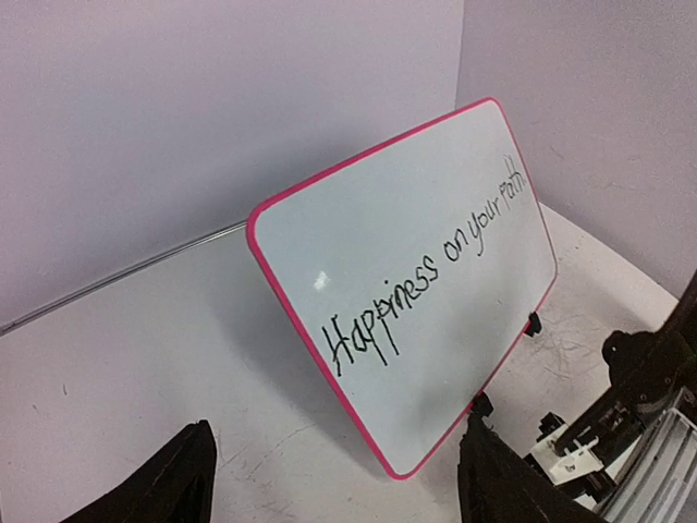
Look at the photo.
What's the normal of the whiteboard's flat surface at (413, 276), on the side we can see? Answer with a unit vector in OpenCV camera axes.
x=0.56, y=-0.05, z=-0.83
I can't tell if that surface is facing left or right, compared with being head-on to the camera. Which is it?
Right
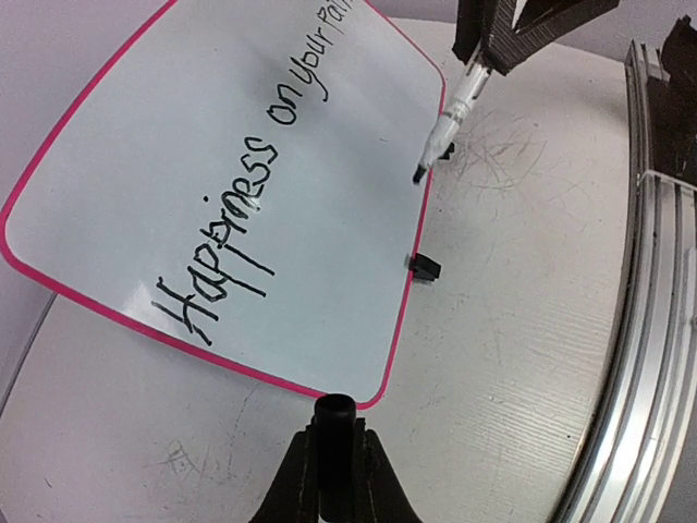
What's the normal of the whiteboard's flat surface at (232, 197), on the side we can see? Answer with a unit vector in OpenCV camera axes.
x=0.63, y=-0.13, z=-0.77
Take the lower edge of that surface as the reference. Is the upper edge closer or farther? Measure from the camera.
Farther
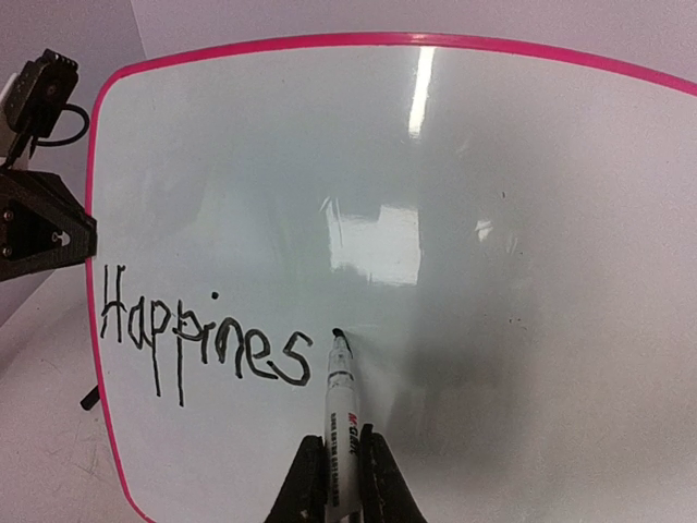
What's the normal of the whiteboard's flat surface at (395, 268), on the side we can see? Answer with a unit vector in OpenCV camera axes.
x=-0.25, y=0.15, z=-0.96
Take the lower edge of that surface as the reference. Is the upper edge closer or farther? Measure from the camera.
Closer
